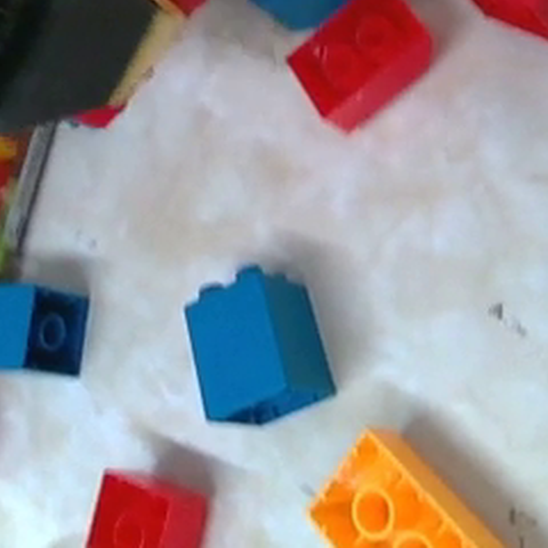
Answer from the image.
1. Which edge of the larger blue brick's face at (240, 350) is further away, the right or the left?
The left edge
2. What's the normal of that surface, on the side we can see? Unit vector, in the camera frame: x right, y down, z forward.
[-0.53, -0.16, -0.83]
